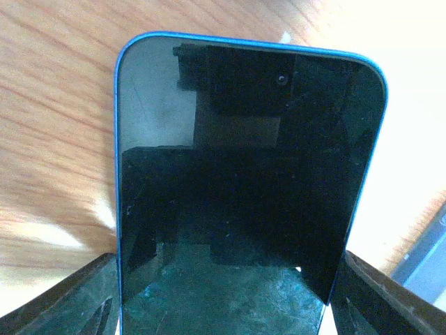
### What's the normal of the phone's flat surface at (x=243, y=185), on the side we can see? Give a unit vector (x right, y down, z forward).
[0.02, 0.33, -0.94]

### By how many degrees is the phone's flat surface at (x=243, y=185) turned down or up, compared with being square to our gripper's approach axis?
Up by 5 degrees.

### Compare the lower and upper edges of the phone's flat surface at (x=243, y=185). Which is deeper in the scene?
Lower.

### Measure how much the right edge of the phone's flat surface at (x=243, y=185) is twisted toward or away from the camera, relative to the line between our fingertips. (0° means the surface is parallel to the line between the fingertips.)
Away by 2 degrees.

